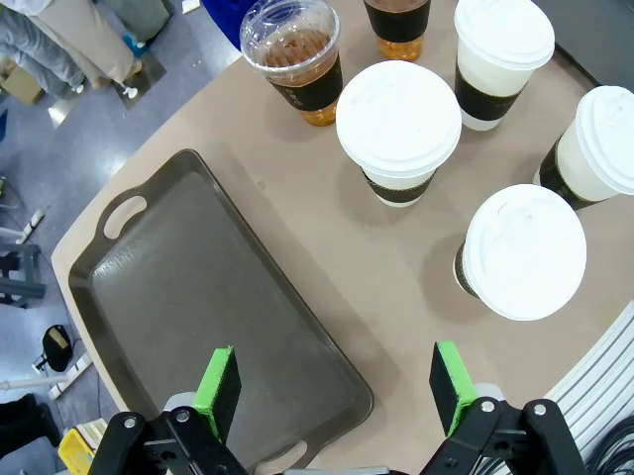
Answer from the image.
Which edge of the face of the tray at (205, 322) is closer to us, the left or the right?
the right edge

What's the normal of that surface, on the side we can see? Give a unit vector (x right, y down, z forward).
x=-0.22, y=-0.16, z=-0.96

